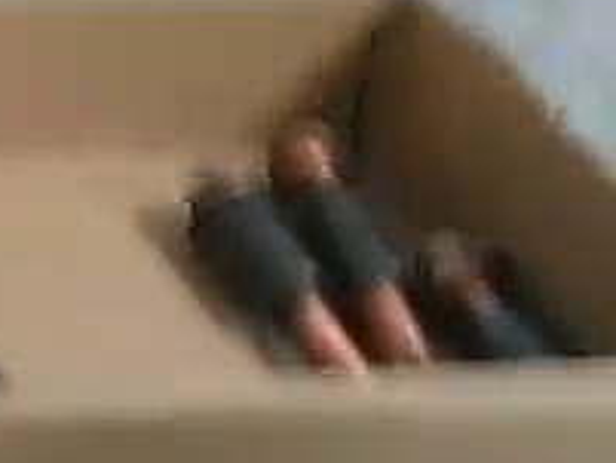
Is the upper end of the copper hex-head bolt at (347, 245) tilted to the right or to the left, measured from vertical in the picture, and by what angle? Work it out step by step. Ends: upper (281, 130); lower (416, 366)
Result: left by 30°
